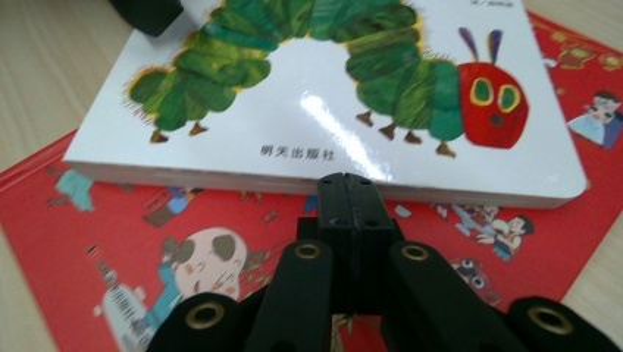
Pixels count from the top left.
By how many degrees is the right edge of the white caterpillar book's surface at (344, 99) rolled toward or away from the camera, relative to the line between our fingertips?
Toward the camera by 2 degrees.
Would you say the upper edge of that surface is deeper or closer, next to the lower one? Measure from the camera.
Deeper.
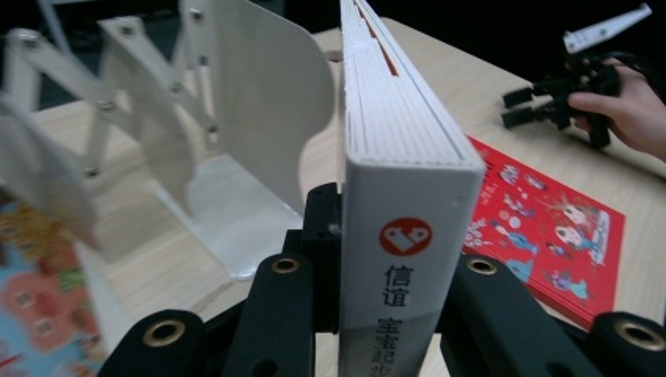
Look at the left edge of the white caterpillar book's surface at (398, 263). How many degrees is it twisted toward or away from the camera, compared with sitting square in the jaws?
Away from the camera by 2 degrees.
